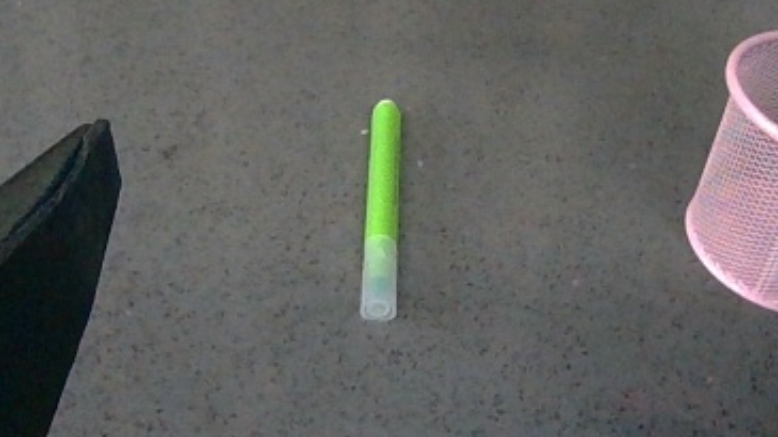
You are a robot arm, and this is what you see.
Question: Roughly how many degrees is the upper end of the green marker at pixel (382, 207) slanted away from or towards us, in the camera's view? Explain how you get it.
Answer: Ends: upper (387, 101); lower (377, 320)
Axis, lower to upper (right, down, forward): (0.03, -0.76, 0.65)
Result: Away from us by 42 degrees.

